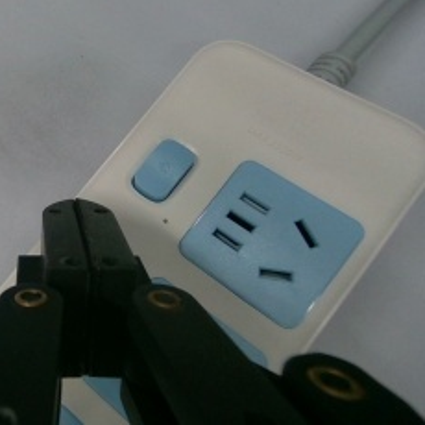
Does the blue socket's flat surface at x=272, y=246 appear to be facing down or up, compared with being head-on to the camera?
up

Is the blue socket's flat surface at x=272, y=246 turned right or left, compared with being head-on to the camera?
right

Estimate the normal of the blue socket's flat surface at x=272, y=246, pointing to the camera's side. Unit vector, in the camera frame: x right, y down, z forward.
[0.20, -0.27, -0.94]

